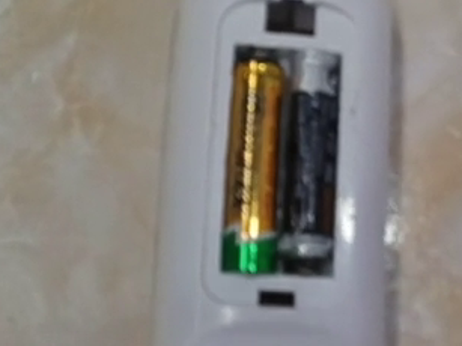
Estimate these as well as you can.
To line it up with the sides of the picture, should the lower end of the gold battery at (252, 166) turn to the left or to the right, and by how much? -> Turn it to the right by 3 degrees
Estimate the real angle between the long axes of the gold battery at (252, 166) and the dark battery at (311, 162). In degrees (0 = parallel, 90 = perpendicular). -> 0 degrees
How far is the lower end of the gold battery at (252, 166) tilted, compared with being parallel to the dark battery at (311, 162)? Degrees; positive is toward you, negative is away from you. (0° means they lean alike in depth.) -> 0
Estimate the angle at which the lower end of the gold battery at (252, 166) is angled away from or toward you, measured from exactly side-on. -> Toward me by 14 degrees
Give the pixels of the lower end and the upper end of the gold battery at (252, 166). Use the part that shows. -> (248, 273) and (258, 57)
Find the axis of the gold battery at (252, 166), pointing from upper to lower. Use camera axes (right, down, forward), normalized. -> x=-0.05, y=0.97, z=-0.23
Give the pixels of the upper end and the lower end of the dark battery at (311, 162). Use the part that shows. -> (315, 50) and (308, 274)
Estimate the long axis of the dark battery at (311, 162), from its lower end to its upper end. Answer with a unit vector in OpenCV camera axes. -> x=0.05, y=-0.97, z=0.23
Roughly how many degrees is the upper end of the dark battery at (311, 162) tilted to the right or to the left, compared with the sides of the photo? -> To the right by 2 degrees
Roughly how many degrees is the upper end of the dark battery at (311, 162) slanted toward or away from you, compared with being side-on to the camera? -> Away from me by 14 degrees
